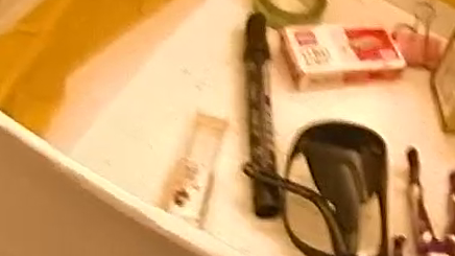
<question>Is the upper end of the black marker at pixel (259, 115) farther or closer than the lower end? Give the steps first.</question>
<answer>Ends: upper (255, 11); lower (268, 218)
Axis, lower to upper (right, down, forward): [-0.02, -0.76, 0.65]
Result: farther</answer>
